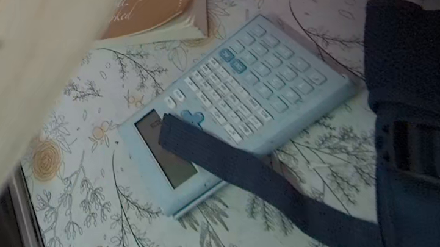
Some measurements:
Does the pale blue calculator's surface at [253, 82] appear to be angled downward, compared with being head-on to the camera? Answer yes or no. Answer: no
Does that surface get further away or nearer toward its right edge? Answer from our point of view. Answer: nearer
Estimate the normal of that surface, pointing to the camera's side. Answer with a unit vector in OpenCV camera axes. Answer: x=-0.40, y=-0.43, z=-0.81
